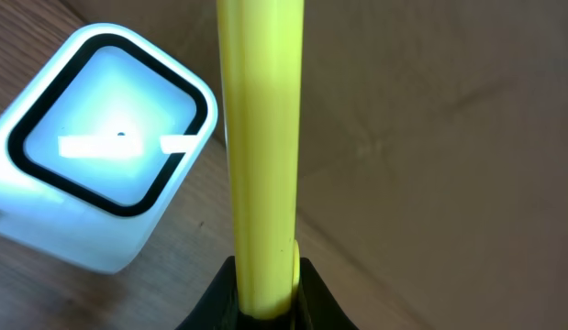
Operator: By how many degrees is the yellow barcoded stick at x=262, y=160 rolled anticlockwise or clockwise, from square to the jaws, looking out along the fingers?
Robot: 0°
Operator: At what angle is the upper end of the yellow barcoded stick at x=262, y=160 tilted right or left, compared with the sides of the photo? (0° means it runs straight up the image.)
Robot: 1° left
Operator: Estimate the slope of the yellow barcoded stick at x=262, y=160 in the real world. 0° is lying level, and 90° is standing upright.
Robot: 35°
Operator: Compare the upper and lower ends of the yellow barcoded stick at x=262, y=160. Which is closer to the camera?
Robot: The upper end
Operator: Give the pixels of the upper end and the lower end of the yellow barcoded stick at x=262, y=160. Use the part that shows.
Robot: x=260, y=0 and x=264, y=319
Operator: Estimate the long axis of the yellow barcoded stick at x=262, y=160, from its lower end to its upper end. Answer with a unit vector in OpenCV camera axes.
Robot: x=0.01, y=-0.94, z=-0.35
